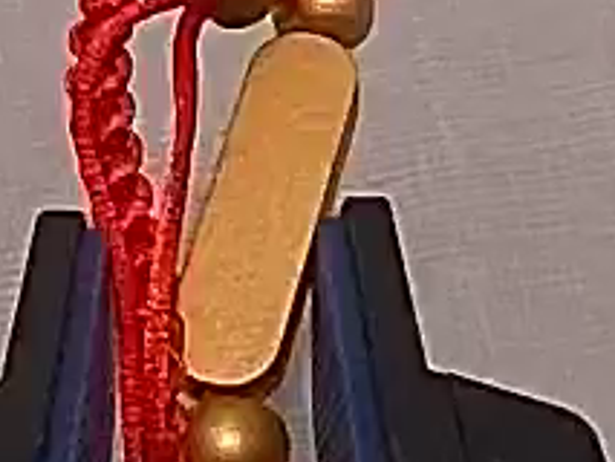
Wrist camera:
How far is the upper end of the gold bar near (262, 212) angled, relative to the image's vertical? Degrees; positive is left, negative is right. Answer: -15
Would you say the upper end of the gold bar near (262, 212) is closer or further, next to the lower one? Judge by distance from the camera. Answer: Further.
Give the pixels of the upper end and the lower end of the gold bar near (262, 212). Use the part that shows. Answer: (311, 32) and (213, 392)
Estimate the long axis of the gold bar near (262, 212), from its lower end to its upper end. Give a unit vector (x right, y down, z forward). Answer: [0.21, -0.84, 0.49]
